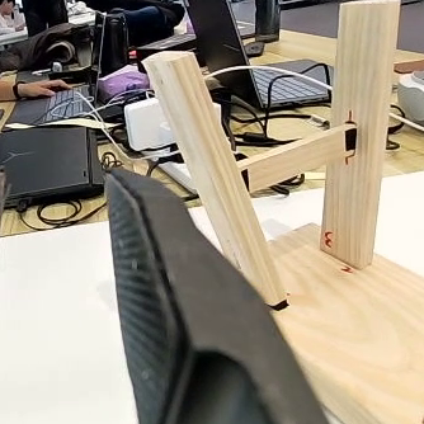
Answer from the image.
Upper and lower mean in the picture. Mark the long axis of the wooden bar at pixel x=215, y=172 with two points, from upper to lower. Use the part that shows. x=164, y=49 and x=271, y=308
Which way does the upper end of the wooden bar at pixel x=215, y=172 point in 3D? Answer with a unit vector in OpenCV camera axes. (-0.31, -0.82, -0.48)
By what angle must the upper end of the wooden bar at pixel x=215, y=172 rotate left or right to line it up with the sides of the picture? turn it 23° right
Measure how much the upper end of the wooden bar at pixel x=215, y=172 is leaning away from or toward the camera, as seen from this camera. 26° toward
